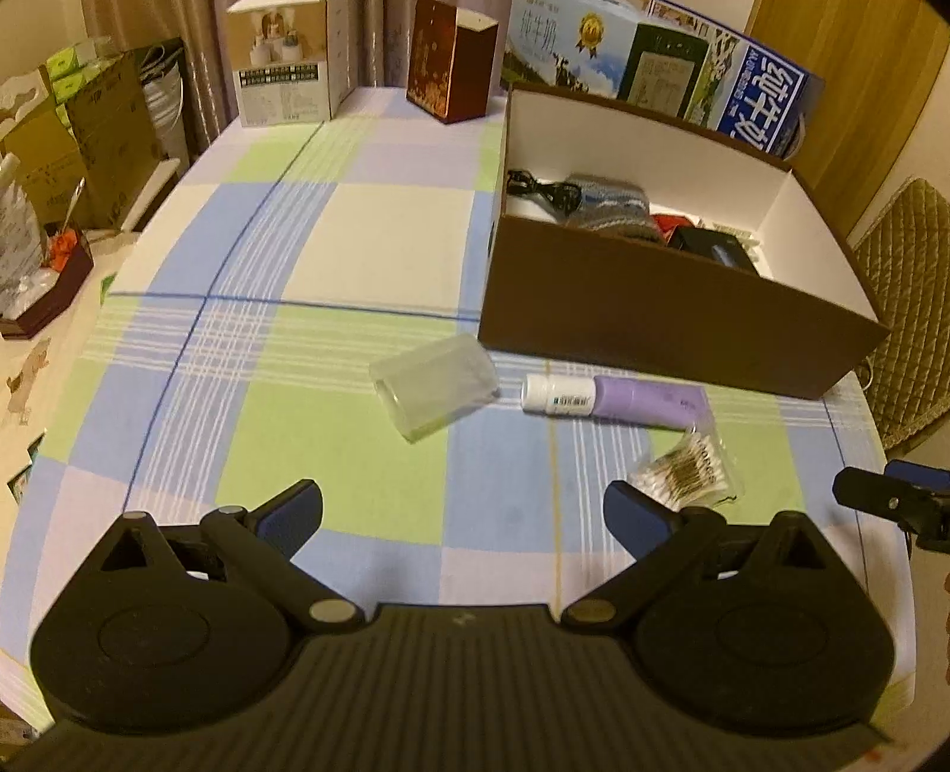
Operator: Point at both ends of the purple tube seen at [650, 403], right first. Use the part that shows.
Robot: [709, 411] and [591, 395]
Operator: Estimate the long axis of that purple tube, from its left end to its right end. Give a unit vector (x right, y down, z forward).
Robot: (0.97, 0.13, 0.20)
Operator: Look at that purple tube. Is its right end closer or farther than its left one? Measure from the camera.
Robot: Farther
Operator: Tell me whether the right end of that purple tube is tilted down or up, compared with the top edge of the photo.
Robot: Down
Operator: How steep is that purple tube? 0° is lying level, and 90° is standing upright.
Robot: 7°
